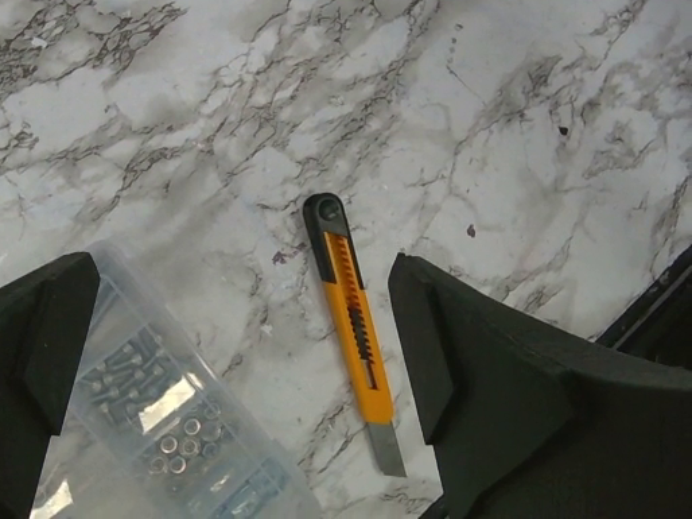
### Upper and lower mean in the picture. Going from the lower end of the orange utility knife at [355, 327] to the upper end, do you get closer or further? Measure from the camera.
closer

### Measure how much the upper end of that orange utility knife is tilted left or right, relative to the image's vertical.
15 deg left

